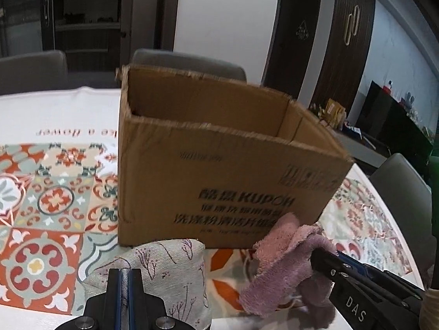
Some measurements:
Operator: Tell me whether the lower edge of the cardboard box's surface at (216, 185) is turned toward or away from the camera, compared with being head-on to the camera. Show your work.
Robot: Normal (right, down, forward): [0.24, 0.62, -0.74]
Result: away
